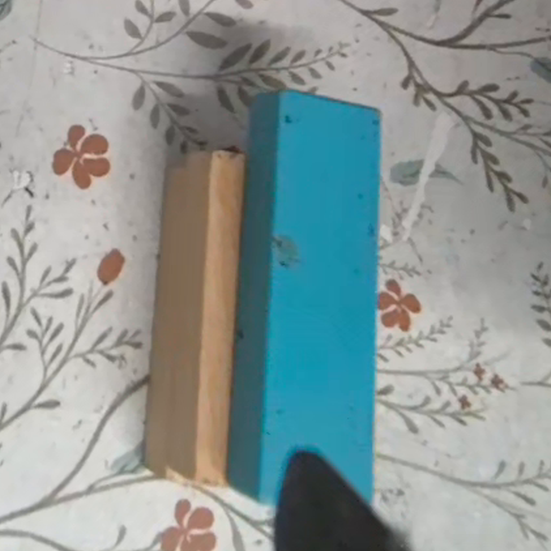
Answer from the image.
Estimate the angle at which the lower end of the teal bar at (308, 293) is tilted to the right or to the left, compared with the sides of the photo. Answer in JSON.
{"direction": "left", "degrees": 4}
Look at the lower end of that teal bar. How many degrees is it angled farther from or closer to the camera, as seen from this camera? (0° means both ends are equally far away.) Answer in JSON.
{"direction": "closer", "degrees": 3}
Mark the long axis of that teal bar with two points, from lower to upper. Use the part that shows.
(293, 512) and (322, 95)
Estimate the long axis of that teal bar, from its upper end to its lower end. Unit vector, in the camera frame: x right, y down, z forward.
[-0.13, 0.99, -0.06]
